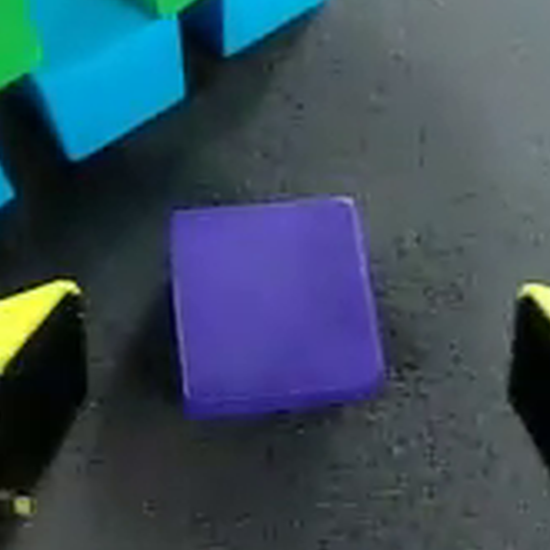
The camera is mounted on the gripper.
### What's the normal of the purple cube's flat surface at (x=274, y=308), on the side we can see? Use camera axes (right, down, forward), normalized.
(0.07, -0.27, -0.96)

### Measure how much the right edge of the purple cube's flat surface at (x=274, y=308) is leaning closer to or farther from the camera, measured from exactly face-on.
4 degrees farther

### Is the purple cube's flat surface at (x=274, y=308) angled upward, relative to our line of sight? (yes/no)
yes

